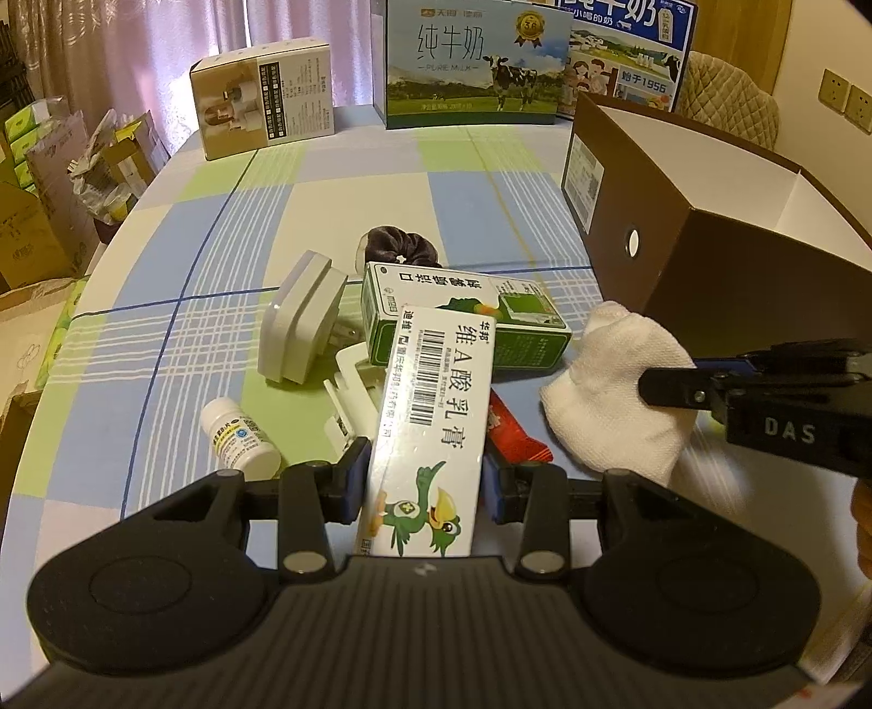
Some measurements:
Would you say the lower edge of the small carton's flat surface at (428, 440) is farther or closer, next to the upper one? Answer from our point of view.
Closer.
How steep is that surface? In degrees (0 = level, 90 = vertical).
17 degrees.
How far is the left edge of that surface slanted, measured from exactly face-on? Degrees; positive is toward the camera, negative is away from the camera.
2
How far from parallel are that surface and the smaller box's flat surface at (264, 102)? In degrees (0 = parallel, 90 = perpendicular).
74 degrees.
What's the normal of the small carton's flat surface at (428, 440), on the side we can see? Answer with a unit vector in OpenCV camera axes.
x=0.06, y=-0.38, z=-0.93
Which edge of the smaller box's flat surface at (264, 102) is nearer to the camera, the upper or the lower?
Upper.
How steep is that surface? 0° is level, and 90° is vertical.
90 degrees.
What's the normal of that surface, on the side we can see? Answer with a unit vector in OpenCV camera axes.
x=0.36, y=0.73, z=-0.58
